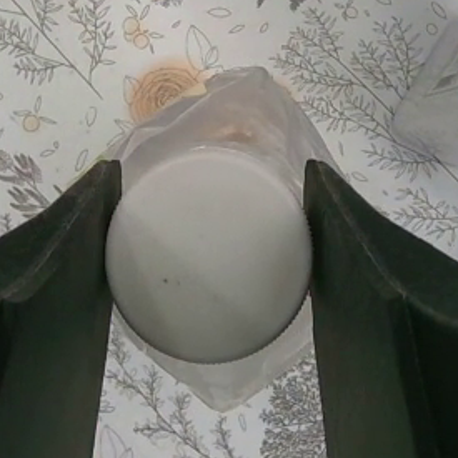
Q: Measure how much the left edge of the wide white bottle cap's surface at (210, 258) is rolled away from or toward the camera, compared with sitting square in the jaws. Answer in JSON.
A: {"direction": "toward", "degrees": 3}
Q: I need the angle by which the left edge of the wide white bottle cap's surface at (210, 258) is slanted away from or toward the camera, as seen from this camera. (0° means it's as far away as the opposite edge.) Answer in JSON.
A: {"direction": "toward", "degrees": 1}
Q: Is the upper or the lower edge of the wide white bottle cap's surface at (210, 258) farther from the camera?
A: Lower.
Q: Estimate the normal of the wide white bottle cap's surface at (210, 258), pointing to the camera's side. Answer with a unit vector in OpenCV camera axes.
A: (0.05, 0.12, -0.99)
